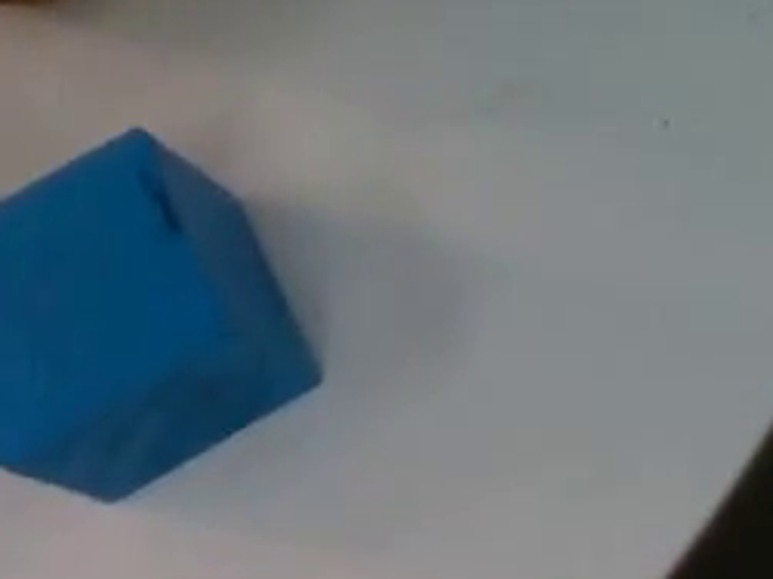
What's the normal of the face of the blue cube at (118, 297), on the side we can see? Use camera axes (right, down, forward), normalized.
x=-0.30, y=-0.29, z=-0.91
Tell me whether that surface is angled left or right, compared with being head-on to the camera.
left
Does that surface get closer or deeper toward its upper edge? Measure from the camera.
deeper
